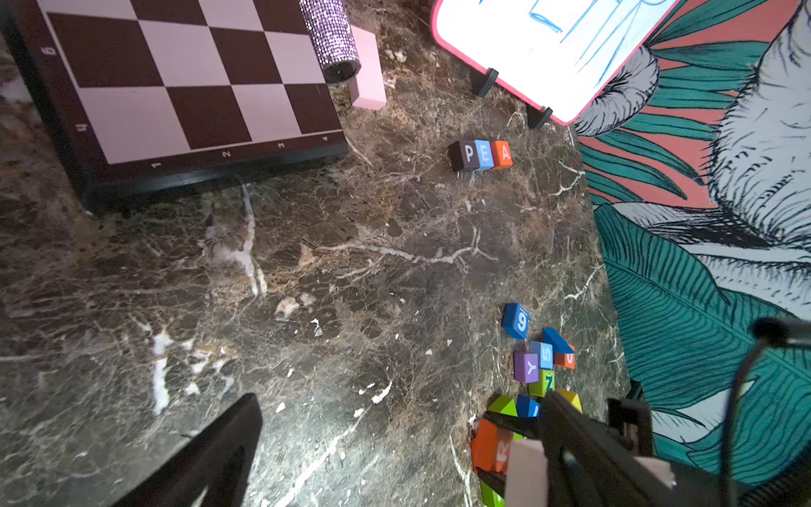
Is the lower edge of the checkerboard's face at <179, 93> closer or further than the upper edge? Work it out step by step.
Normal (right, down, forward): (0.63, -0.11, -0.77)
Result: closer
